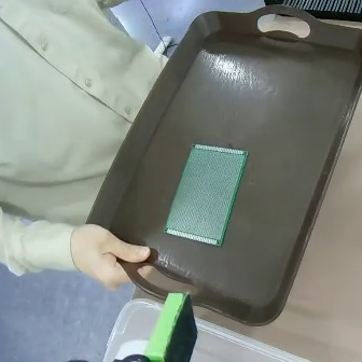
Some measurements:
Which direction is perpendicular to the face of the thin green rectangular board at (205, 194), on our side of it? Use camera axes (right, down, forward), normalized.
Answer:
[-0.47, -0.36, -0.81]
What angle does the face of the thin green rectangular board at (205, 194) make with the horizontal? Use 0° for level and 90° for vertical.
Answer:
3°
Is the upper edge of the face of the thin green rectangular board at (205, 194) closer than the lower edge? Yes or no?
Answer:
no
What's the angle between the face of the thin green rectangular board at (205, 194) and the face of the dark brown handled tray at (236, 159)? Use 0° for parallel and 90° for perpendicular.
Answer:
0°
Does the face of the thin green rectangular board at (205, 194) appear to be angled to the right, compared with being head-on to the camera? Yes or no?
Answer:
no
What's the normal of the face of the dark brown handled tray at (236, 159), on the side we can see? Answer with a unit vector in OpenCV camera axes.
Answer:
[-0.47, -0.36, -0.81]
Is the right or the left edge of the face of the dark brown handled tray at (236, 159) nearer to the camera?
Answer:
the right edge
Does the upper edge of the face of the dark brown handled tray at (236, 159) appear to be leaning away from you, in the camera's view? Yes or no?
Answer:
yes
